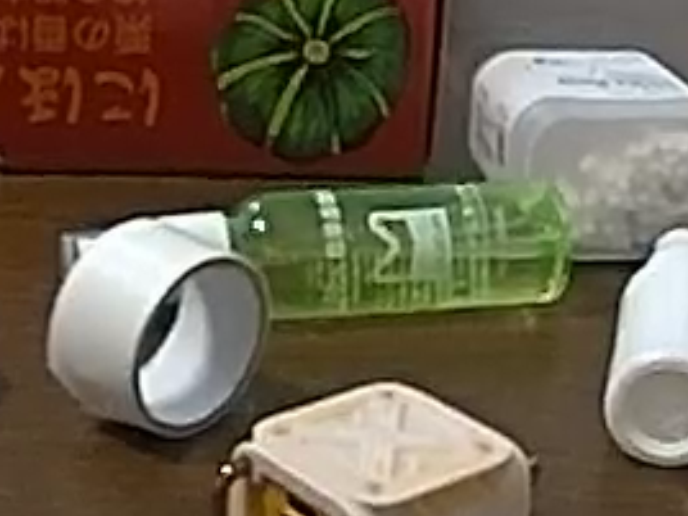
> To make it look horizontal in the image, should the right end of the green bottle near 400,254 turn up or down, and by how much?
turn it down by 2°
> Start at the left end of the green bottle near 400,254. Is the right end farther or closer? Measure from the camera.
farther
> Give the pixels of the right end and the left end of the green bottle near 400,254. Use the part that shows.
573,249 and 227,259
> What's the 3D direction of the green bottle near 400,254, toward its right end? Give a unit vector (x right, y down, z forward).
x=0.97, y=-0.03, z=0.25
